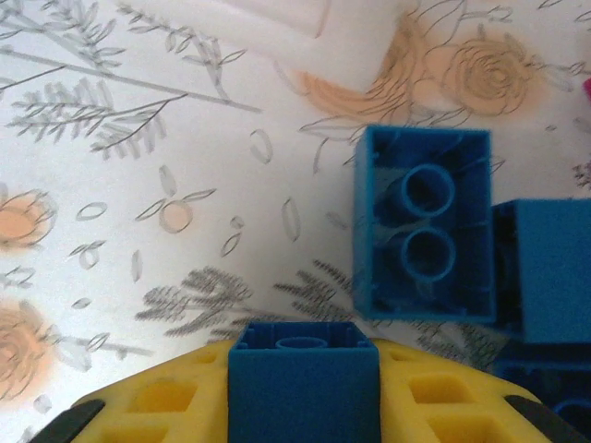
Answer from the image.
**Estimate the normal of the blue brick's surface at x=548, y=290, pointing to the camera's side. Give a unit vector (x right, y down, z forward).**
[0.00, -0.13, -0.99]

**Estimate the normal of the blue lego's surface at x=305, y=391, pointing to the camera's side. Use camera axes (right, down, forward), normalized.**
[-0.01, -0.15, -0.99]

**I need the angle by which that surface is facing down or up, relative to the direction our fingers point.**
up by 34°

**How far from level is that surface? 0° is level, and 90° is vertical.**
3°

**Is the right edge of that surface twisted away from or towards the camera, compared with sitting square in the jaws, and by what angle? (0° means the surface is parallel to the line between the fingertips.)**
0°

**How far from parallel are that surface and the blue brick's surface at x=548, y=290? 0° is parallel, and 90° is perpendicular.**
2°

